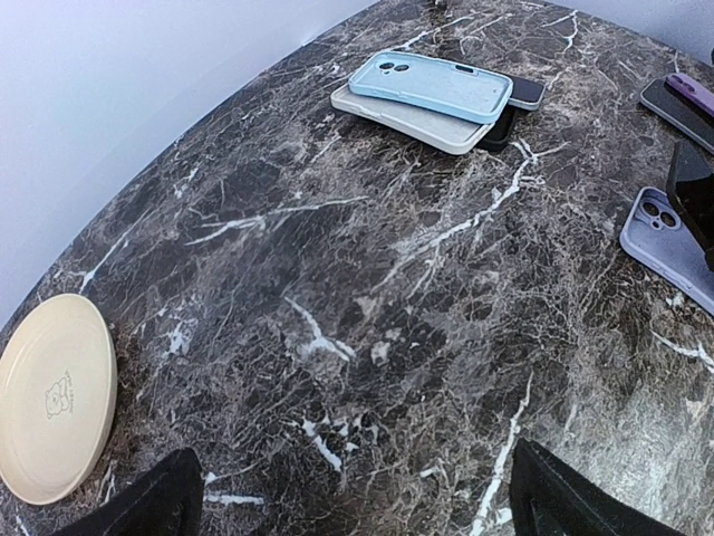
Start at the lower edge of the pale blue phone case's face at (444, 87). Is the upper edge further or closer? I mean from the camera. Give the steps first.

Normal (right, down, forward): [-0.19, -0.53, -0.83]
Result: further

